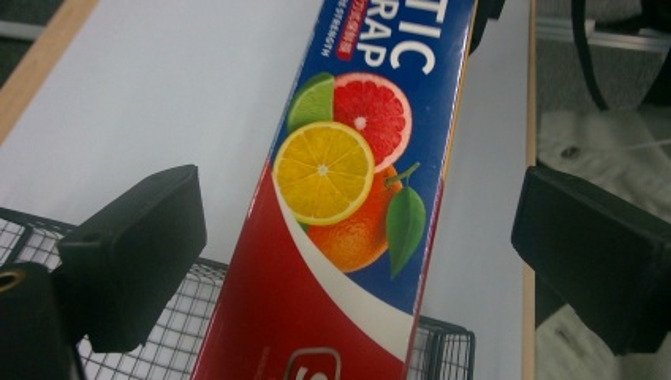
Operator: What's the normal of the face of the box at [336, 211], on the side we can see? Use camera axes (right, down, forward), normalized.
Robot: (-0.09, -0.26, -0.96)
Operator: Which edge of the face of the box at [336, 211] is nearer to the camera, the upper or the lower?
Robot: lower
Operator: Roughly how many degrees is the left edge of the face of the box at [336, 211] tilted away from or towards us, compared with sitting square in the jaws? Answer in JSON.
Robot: {"direction": "away", "degrees": 5}
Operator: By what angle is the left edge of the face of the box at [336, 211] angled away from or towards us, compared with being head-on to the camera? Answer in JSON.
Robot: {"direction": "away", "degrees": 5}
